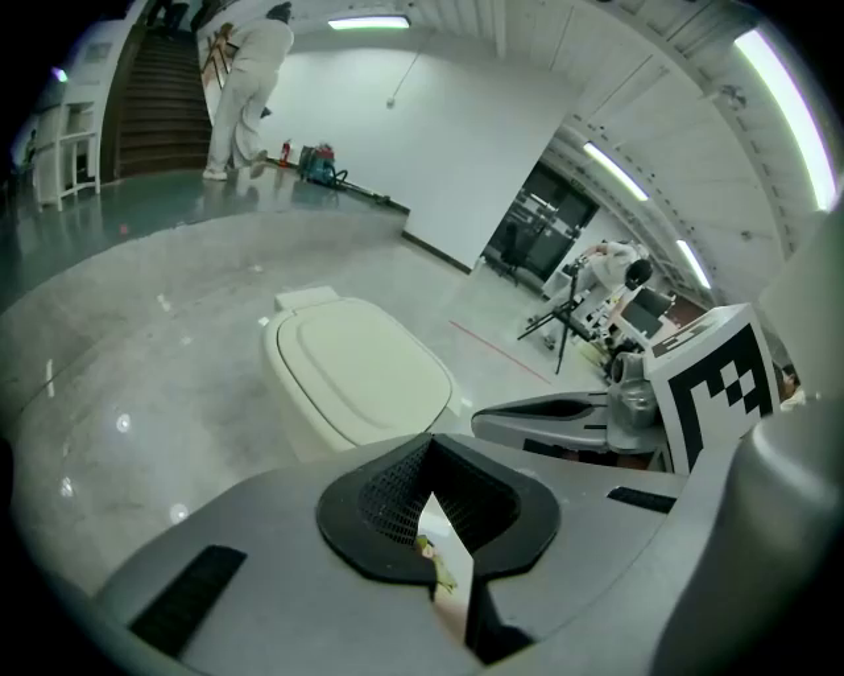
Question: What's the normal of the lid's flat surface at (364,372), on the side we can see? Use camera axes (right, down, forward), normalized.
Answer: (0.44, -0.72, -0.53)

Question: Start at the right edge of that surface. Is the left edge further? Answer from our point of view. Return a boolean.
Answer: false

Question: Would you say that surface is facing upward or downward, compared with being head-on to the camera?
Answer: up

